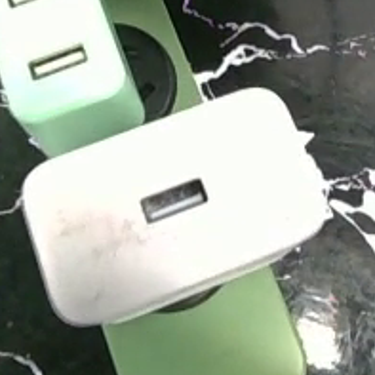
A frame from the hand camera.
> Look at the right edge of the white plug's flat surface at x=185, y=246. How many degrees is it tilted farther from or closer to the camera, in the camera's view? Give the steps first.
Normal (right, down, forward): [-0.05, -0.08, -1.00]
Result: Closer to the camera by 3 deg.
